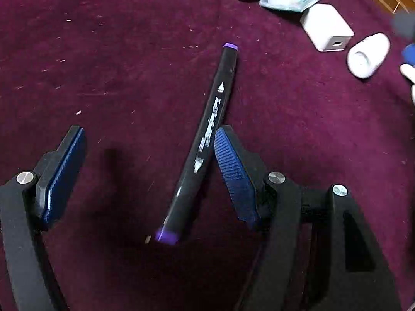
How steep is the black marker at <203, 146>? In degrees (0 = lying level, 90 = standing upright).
2°
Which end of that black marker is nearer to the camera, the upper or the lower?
lower
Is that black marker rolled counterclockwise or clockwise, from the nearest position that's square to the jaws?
clockwise
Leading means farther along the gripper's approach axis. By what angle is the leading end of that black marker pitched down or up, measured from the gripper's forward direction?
up by 41°
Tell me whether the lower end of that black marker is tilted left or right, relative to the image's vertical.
left
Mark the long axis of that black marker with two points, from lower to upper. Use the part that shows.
<165, 244> and <232, 43>
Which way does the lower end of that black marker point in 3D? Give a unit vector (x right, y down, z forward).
[-0.28, 0.91, -0.30]
